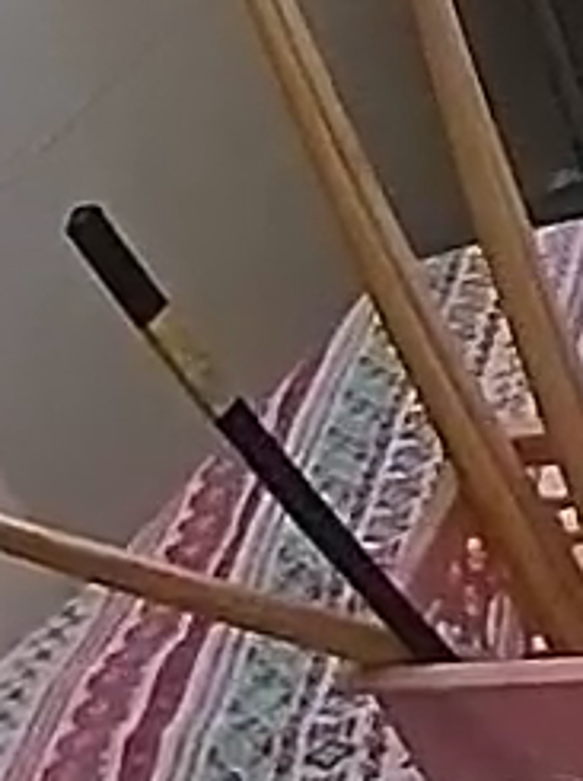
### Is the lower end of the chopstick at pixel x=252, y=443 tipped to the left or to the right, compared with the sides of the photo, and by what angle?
To the right by 39°.

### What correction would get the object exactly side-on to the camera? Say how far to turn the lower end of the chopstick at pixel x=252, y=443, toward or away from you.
Turn it toward me by 14°.

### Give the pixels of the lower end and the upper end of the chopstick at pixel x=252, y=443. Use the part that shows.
x=446, y=665 and x=72, y=211

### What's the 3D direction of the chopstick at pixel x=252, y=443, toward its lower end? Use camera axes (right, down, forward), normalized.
(0.64, 0.73, 0.23)

